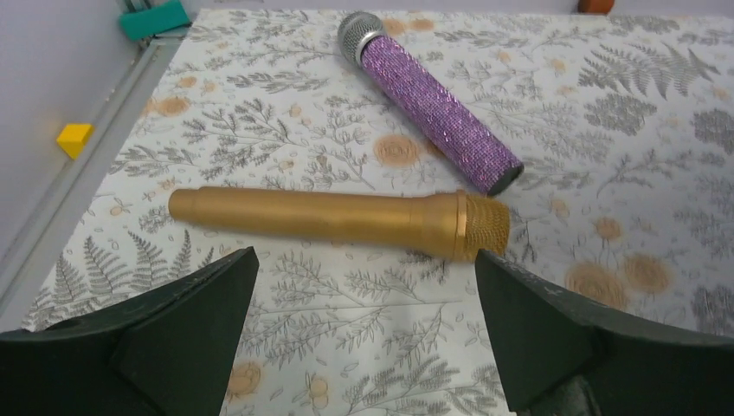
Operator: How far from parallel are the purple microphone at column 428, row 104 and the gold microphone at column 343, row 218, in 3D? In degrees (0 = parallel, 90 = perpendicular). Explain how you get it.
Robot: Ends: left column 343, row 20; right column 509, row 184
Axis, right to left (right, down, forward): (-0.52, -0.71, 0.47)
Other ends: right column 508, row 233; left column 168, row 203
Other axis, left to right: (0.98, 0.08, -0.19)
Result: 49 degrees
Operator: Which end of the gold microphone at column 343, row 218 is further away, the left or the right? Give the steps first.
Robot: Ends: left column 168, row 203; right column 508, row 233
Axis, right to left (right, down, forward): (-0.98, -0.08, 0.19)
Result: the left end
